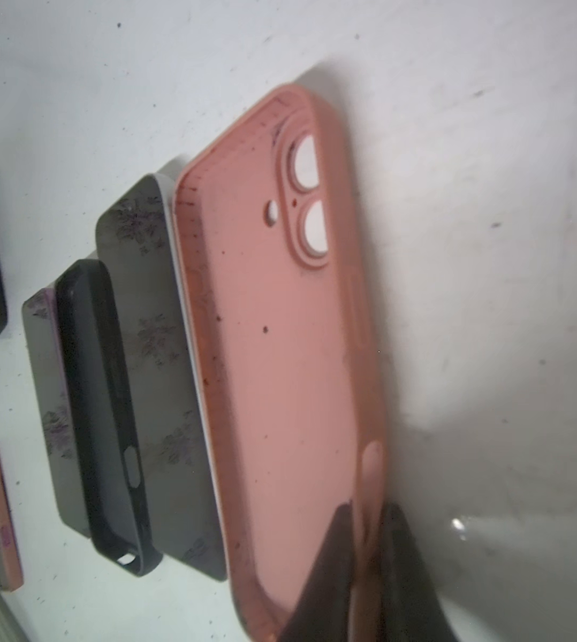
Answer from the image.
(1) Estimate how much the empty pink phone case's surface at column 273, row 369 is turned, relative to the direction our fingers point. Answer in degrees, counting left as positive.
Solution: 38
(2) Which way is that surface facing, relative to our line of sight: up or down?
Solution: Down
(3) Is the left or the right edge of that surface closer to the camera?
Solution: The right edge
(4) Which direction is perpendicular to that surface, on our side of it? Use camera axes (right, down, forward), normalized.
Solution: [-0.73, 0.10, -0.67]
